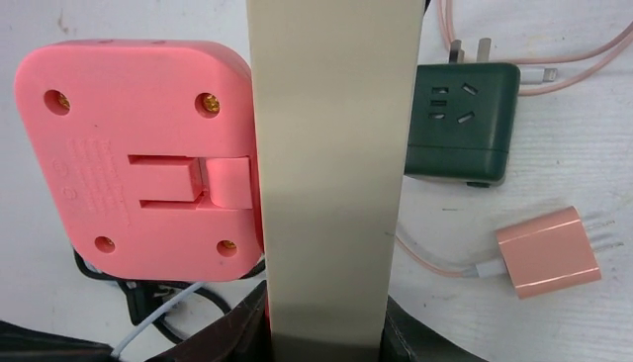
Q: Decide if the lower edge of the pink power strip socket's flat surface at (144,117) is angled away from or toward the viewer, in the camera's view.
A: away
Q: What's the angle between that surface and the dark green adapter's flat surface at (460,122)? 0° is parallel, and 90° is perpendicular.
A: 36°
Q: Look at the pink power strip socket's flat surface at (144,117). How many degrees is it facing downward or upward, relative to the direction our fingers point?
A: 19° up
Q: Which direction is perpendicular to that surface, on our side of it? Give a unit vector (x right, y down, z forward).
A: x=-0.06, y=0.38, z=-0.92
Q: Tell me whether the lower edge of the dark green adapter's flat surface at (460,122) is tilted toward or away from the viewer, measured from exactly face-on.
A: toward
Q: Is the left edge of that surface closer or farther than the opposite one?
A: farther
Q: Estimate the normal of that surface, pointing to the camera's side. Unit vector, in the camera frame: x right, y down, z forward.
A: x=-0.47, y=-0.07, z=-0.88
